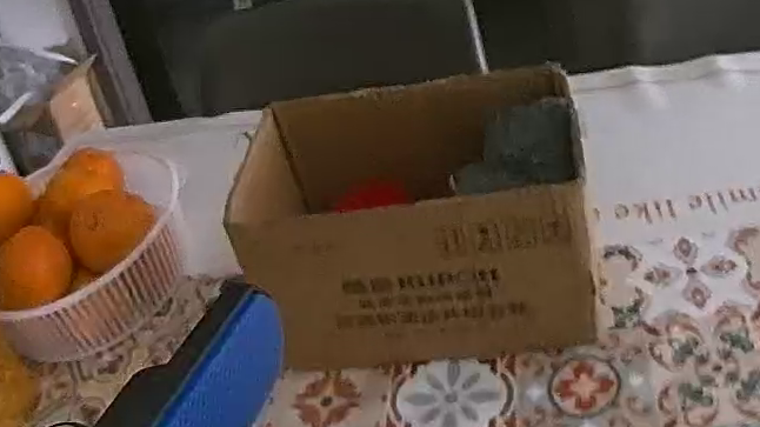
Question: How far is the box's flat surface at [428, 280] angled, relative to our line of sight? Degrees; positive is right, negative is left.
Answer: -5

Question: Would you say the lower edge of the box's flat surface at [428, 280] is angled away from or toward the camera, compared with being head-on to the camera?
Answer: away

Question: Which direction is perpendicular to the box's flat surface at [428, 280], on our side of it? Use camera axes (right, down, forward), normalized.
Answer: x=-0.12, y=0.65, z=-0.75

